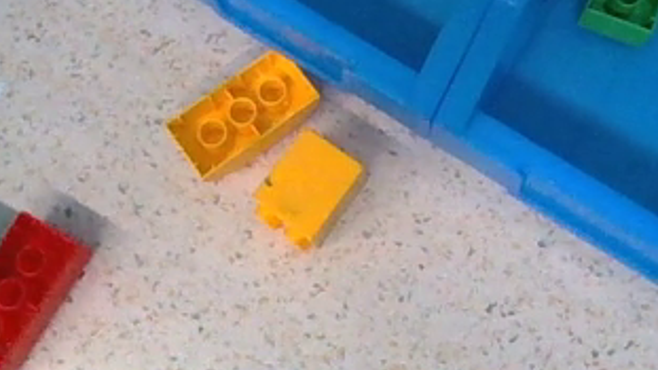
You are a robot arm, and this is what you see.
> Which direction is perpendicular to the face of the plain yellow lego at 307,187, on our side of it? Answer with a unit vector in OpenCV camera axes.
[-0.09, -0.20, -0.98]
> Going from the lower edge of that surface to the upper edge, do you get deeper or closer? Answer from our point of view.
Deeper
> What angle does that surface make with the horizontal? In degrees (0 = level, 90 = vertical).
1°
